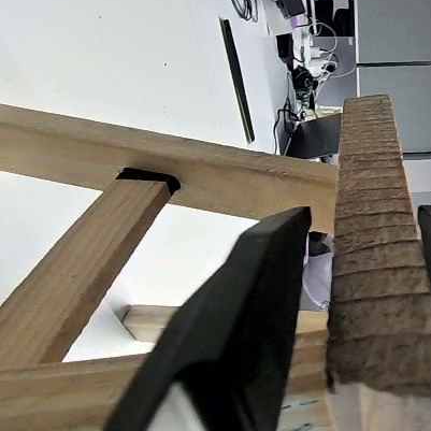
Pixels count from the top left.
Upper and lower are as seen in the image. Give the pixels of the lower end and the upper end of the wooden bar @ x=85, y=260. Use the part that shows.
x=8, y=370 and x=150, y=174

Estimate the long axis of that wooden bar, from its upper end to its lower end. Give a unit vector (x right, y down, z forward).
(-0.27, 0.70, -0.66)

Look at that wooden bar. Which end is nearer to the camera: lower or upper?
the lower end

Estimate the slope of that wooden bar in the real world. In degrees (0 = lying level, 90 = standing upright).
0 deg

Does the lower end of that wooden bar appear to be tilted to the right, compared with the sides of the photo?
no

